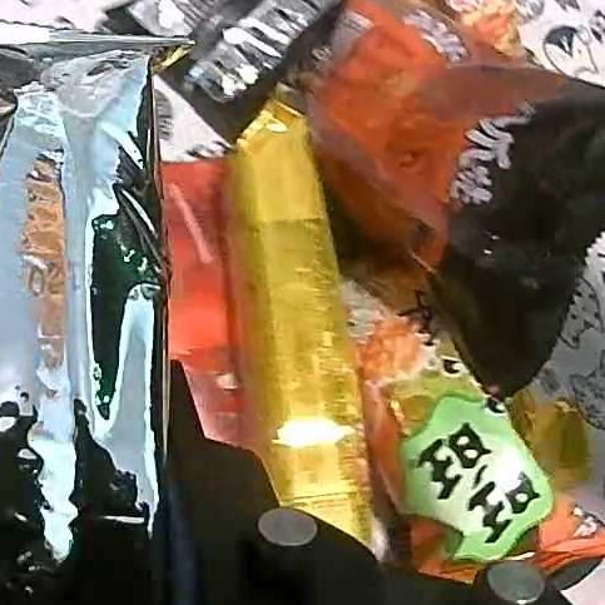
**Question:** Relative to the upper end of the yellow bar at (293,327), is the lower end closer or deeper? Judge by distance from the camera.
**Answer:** closer

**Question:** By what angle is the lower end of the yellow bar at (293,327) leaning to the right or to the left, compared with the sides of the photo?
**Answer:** to the right by 10 deg

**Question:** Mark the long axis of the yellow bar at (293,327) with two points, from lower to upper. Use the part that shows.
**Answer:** (325,552) and (248,103)

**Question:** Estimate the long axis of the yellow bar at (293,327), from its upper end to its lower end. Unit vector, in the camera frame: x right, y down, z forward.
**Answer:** (0.18, 0.91, -0.37)

